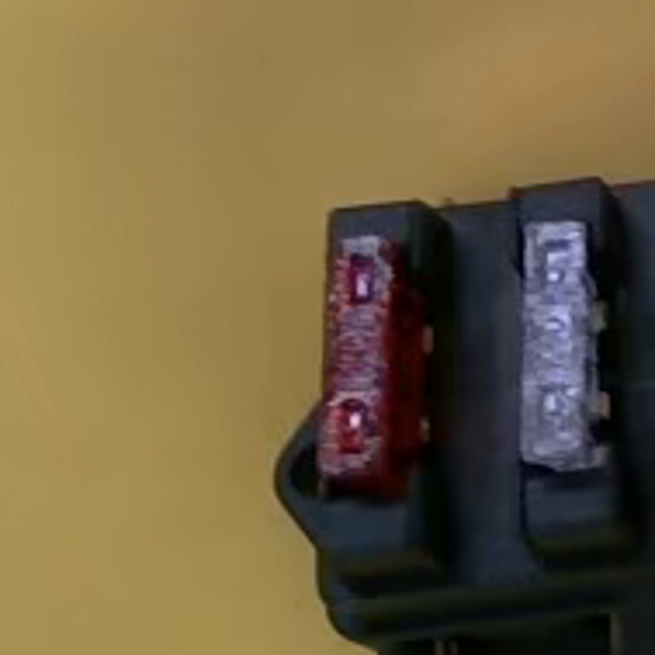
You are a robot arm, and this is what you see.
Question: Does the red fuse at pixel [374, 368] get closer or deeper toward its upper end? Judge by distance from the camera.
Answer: deeper

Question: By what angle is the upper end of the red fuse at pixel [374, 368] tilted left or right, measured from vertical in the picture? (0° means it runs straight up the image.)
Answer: right by 1 deg

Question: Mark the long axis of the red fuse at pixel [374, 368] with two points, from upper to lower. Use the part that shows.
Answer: [377, 237] and [372, 502]

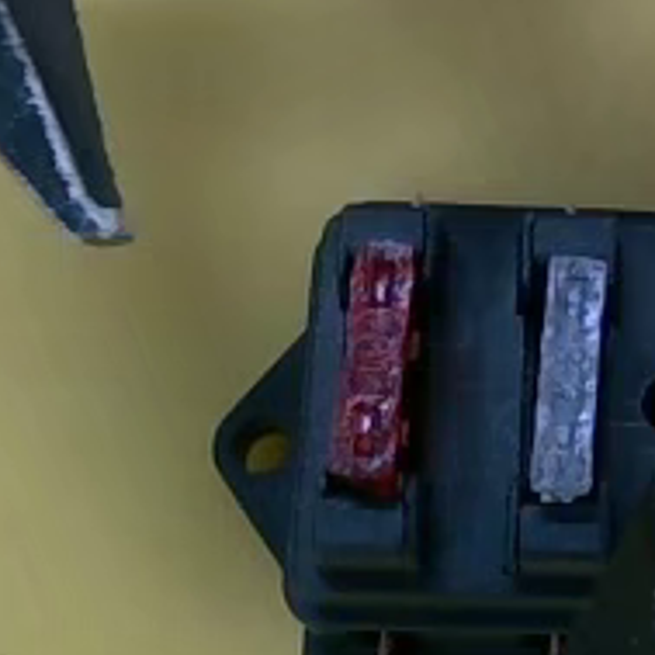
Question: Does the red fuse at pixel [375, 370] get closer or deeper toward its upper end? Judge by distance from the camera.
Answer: deeper

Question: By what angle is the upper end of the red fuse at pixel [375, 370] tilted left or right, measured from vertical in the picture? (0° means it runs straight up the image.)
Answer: right by 6 deg

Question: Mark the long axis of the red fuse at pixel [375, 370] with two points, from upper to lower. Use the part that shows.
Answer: [390, 241] and [361, 499]

